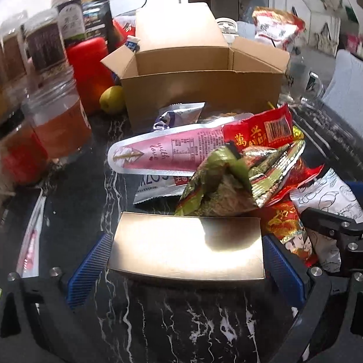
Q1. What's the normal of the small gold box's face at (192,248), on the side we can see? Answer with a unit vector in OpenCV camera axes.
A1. [-0.09, -0.61, -0.78]

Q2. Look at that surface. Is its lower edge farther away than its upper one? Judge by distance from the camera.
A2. No.

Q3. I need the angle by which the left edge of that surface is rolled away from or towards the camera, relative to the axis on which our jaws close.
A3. 5° away.

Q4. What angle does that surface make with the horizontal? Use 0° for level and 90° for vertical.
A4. 3°.

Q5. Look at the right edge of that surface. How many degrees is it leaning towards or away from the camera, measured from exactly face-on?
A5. 2° towards.

